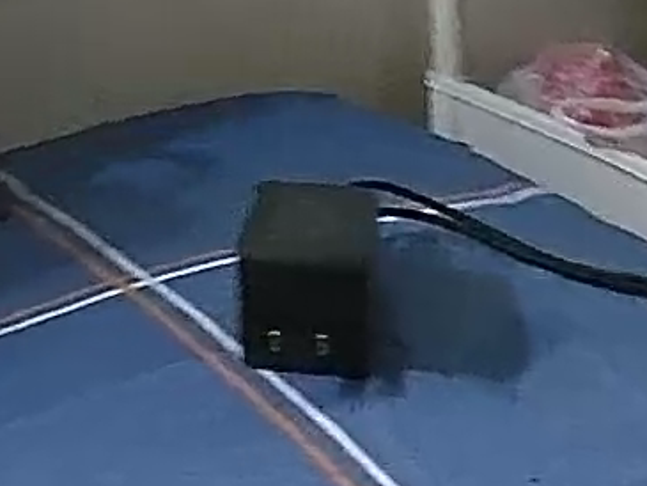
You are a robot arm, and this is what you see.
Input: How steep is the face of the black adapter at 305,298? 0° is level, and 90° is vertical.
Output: 86 degrees
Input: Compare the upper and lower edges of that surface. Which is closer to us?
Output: upper
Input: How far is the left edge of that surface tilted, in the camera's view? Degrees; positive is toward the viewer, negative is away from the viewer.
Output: -5
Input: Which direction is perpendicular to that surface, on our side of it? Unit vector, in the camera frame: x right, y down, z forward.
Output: [-0.06, 0.36, -0.93]
